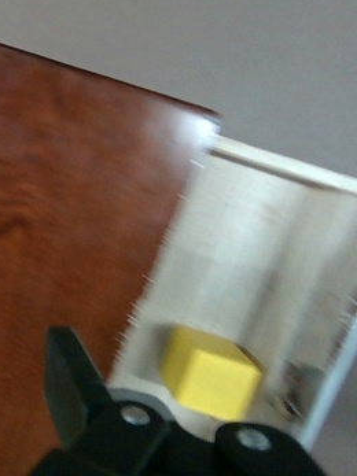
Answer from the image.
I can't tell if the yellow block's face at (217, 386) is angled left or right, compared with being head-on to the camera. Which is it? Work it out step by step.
Normal (right, down, forward): [0.24, 0.18, -0.95]
Result: right
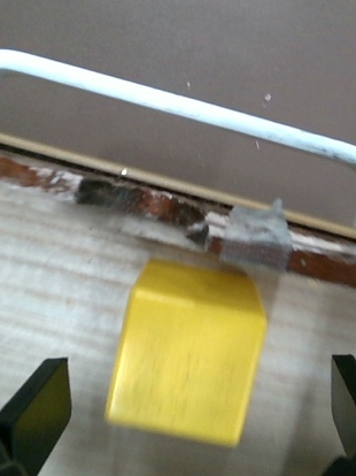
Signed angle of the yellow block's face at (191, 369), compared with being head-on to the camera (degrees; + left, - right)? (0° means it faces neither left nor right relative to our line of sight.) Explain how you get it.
Normal (right, down, forward): [-0.07, 0.21, -0.98]
Result: 2
